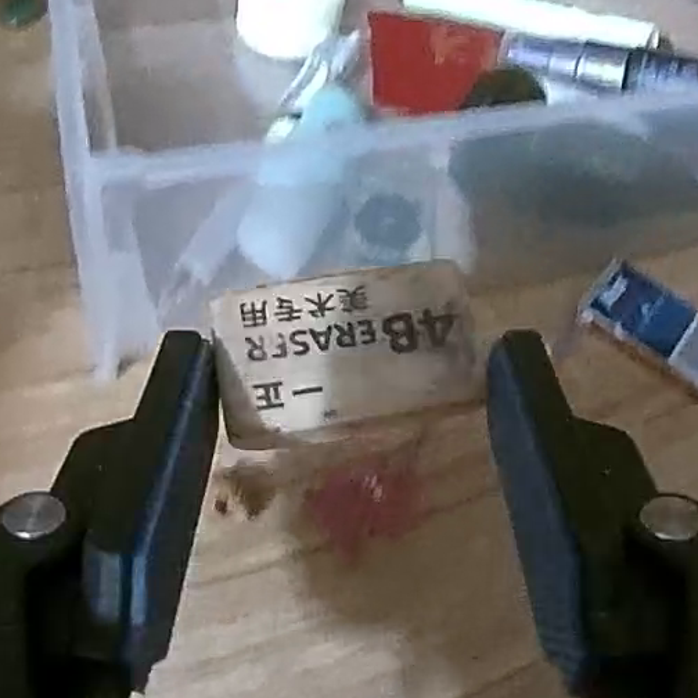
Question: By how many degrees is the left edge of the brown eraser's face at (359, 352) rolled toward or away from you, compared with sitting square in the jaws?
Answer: 2° toward.

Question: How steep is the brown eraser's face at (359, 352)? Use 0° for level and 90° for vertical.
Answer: 11°.

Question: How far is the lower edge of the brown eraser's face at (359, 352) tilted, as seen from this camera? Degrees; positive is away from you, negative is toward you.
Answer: -24

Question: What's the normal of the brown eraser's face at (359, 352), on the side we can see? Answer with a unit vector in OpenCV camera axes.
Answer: (0.04, -0.42, -0.91)

